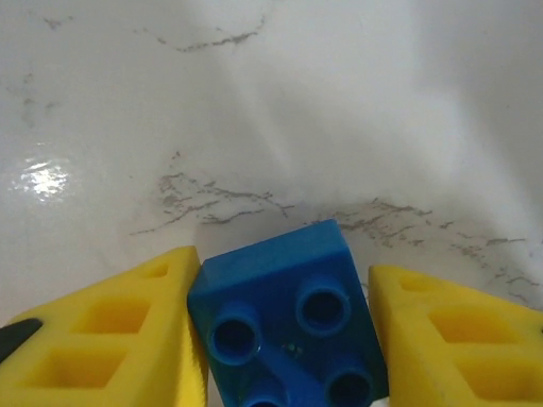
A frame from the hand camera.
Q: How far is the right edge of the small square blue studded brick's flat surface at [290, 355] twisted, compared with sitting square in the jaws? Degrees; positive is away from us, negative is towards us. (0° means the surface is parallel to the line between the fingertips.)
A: 2
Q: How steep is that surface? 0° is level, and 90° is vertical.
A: 4°.
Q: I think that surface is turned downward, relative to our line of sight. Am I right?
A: Yes.
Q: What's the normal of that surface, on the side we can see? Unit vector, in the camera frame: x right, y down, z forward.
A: x=-0.02, y=0.13, z=-0.99
